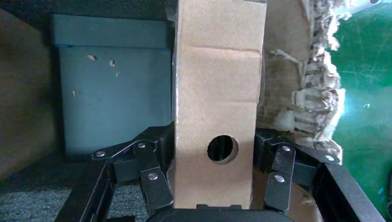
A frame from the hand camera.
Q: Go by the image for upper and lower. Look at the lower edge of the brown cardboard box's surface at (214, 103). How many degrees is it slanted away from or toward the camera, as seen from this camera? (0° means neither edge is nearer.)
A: 4° away
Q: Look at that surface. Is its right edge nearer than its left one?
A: no
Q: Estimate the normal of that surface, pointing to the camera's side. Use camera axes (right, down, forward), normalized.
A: (0.13, 0.10, -0.99)
